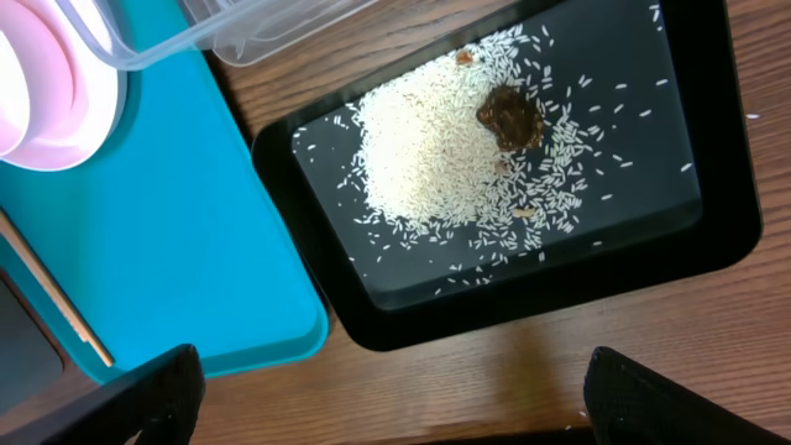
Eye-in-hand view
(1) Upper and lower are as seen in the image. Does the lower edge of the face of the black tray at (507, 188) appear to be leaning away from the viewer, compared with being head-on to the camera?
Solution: yep
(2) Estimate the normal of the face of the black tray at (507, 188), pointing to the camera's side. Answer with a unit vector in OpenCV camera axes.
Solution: [-0.16, 0.40, -0.90]
